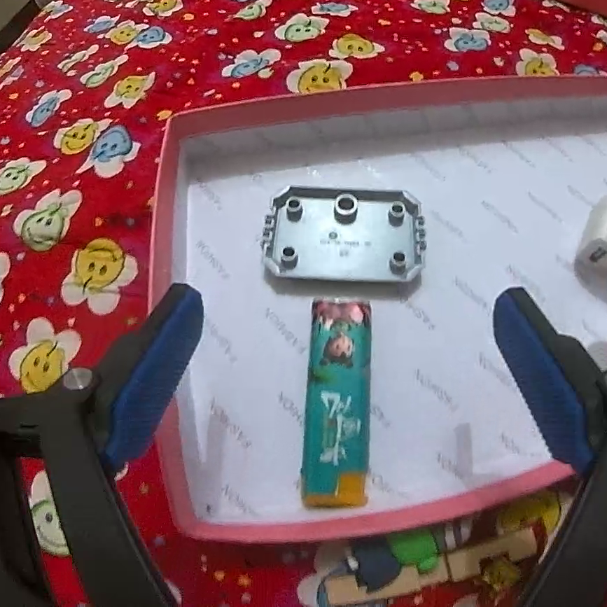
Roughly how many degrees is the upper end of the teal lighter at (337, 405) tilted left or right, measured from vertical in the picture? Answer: Right by 2 degrees
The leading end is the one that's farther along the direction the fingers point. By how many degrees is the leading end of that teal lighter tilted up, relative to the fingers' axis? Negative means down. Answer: 40
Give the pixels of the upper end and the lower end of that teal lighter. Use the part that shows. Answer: (341, 300) and (333, 507)
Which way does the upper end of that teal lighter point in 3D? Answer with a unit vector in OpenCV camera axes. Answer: x=0.07, y=-0.95, z=0.30
